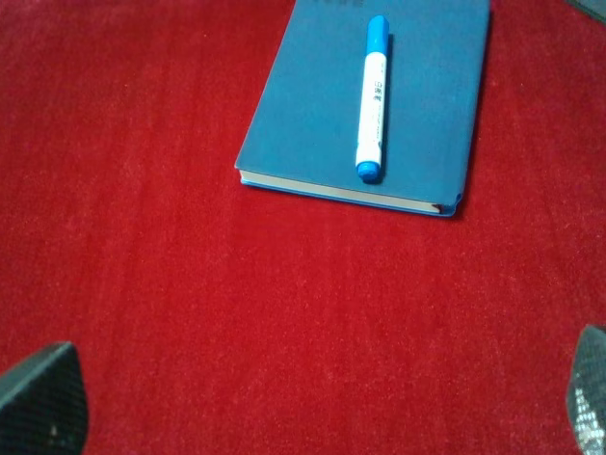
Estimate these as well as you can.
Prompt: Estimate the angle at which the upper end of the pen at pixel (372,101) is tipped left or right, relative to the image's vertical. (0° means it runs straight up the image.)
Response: 4 degrees right

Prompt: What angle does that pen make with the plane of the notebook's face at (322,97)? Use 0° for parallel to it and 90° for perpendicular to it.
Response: 0 degrees

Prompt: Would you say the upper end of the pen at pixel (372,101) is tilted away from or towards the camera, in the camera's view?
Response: away

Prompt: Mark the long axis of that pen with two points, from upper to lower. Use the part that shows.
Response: (378,15) and (366,181)

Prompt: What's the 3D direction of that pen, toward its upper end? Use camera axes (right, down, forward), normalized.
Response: (0.11, -0.86, 0.50)

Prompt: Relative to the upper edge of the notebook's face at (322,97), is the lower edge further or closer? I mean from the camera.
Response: closer

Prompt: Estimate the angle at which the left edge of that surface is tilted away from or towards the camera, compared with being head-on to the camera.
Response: 3 degrees away

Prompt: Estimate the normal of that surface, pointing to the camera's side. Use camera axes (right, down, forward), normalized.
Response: (-0.06, -0.50, -0.86)

